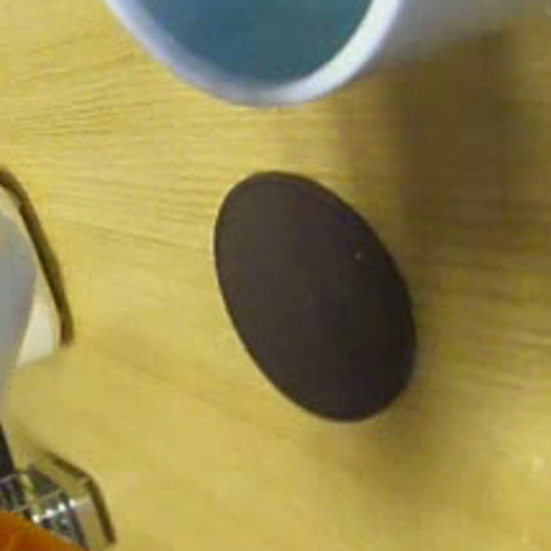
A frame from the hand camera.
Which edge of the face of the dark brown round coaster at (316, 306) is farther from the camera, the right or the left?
The left edge
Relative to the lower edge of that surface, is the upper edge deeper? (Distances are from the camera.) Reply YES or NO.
NO
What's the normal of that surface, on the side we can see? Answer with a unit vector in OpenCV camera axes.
(-0.69, 0.46, -0.56)
